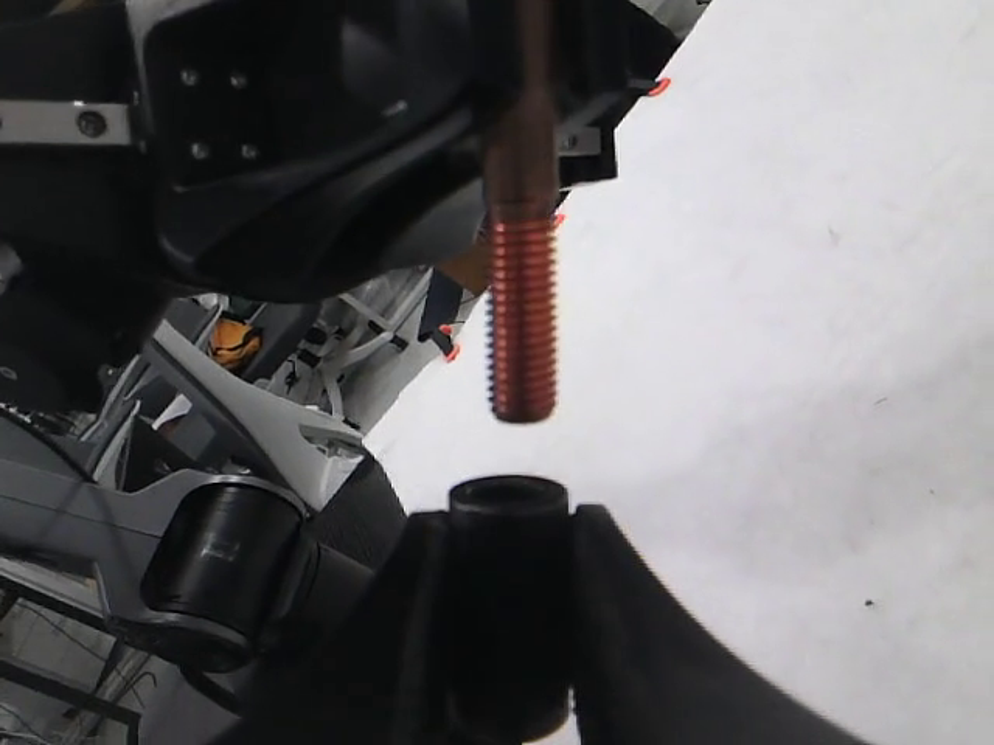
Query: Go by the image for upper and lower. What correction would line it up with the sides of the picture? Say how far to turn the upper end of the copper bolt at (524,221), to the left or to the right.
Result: turn it left by 2 degrees
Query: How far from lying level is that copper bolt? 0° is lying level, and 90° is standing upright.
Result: 40 degrees
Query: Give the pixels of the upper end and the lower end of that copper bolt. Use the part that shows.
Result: (533,0) and (516,422)
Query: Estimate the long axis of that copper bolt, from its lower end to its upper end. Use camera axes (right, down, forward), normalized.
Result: (0.03, -0.96, -0.28)
